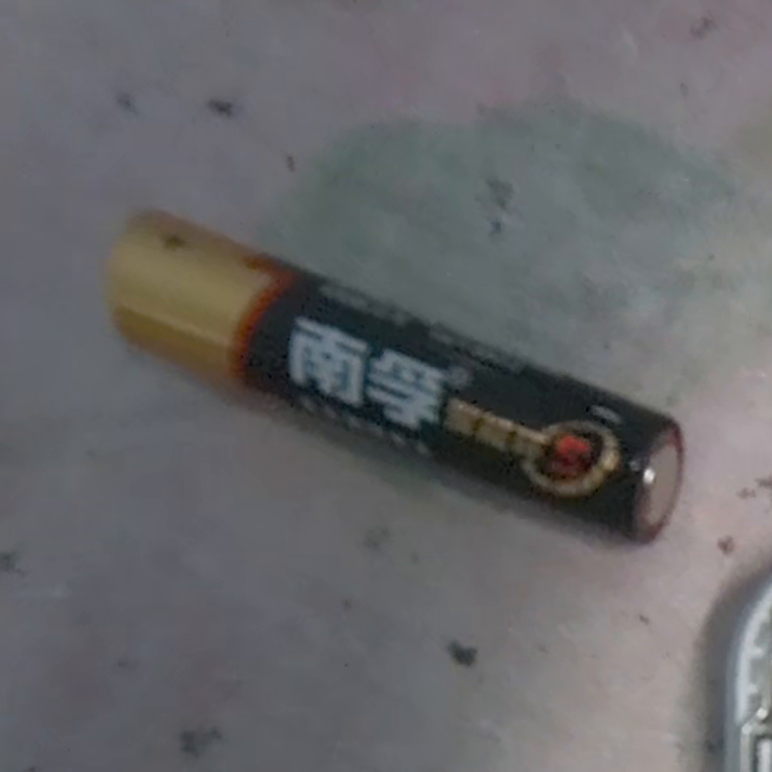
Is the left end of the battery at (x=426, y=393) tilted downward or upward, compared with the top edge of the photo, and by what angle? Up by 22°
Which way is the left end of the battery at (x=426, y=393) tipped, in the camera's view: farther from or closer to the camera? Farther
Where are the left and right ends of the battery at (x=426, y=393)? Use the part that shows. (x=108, y=264) and (x=676, y=494)
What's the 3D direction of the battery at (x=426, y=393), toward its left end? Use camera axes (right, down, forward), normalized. [-0.83, -0.27, 0.49]
